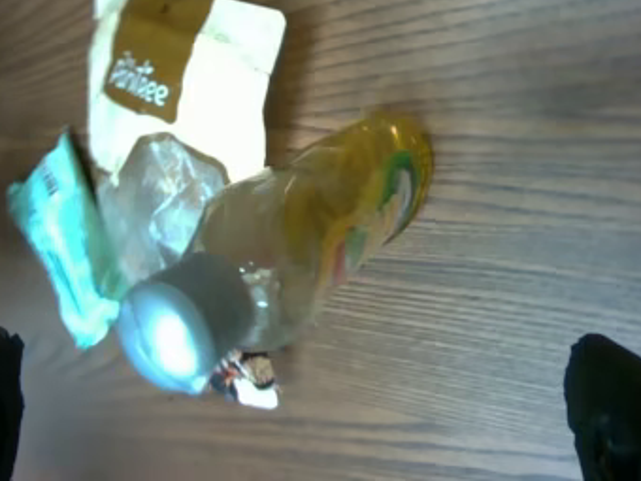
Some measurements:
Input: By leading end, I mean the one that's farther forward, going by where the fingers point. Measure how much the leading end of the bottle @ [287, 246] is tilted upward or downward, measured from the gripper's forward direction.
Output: 3° down
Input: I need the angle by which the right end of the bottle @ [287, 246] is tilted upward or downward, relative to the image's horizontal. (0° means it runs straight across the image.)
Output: 38° up
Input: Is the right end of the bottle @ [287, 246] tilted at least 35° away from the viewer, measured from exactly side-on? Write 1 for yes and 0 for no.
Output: 1
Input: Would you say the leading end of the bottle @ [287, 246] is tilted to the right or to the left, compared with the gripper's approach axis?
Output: right
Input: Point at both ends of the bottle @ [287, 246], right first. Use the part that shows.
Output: [428, 136] and [134, 365]
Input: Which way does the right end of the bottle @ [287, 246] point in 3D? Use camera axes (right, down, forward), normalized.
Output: x=0.53, y=-0.44, z=0.73
